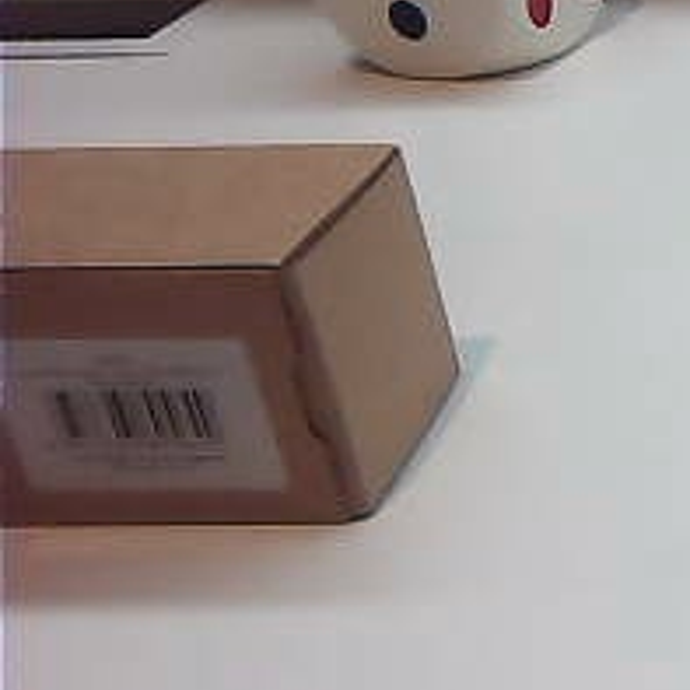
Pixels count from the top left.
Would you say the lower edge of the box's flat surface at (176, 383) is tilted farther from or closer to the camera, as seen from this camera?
Farther.
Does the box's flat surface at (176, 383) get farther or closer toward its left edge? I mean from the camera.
Farther.
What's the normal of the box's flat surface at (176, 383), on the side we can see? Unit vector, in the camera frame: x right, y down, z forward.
(-0.39, 0.48, -0.78)
